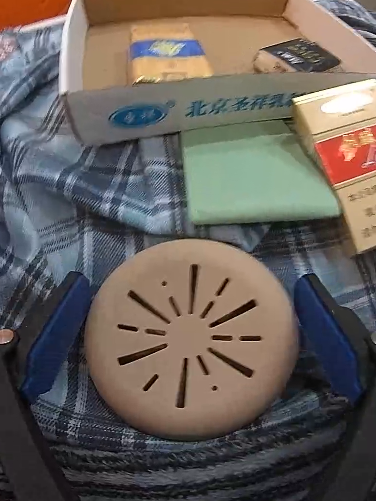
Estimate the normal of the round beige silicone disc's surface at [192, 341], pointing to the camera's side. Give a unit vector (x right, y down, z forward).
(-0.05, -0.40, -0.91)
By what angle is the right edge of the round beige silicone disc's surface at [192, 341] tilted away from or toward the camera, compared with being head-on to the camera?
2 deg toward the camera.
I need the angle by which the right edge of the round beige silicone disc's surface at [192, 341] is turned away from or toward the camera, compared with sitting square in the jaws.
4 deg toward the camera.
